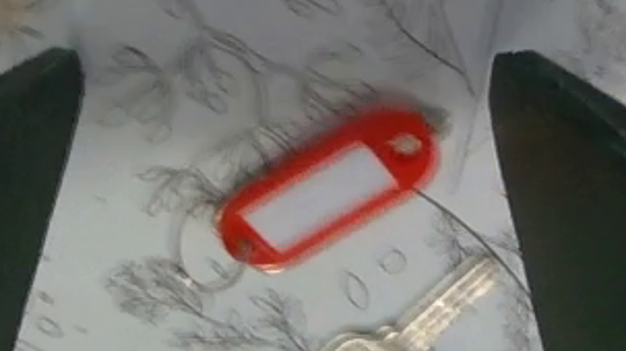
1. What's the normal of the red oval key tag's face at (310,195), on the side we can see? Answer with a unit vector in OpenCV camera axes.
[0.17, 0.63, -0.76]
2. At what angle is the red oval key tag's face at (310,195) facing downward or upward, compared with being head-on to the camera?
41° downward
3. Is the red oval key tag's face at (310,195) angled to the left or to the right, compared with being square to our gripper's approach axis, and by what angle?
10° to the right
